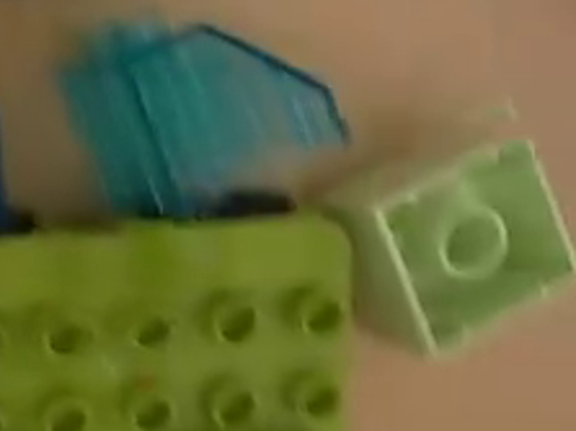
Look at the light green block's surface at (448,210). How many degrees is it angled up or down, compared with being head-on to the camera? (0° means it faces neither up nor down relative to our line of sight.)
Down by 6 degrees
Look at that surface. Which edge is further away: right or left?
Right
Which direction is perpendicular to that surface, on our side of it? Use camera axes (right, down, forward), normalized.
[0.48, 0.08, -0.87]
